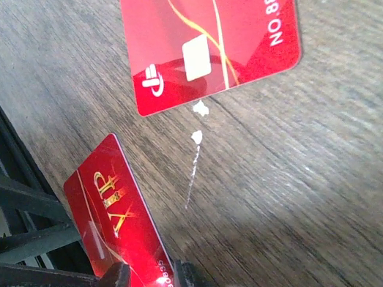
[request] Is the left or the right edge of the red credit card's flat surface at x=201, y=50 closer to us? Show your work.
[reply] Normal (right, down, forward): [-0.60, 0.07, -0.80]
Result: Right
